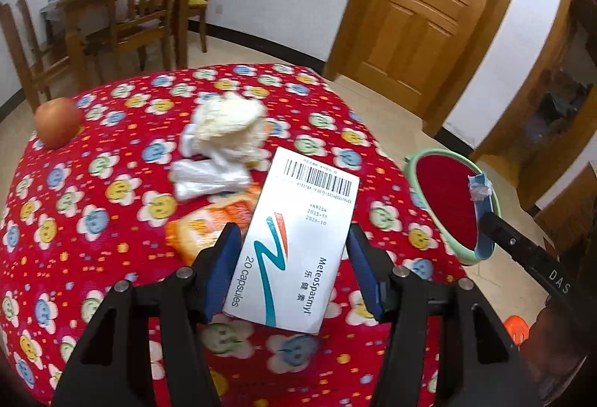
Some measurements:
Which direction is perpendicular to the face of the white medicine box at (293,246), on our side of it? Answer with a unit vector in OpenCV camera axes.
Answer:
[0.23, -0.16, -0.96]
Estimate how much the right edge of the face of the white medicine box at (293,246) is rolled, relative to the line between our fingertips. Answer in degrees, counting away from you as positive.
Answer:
12
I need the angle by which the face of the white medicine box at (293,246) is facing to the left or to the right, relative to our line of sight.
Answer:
12° right.
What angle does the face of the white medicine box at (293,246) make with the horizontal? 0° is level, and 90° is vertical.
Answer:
22°.
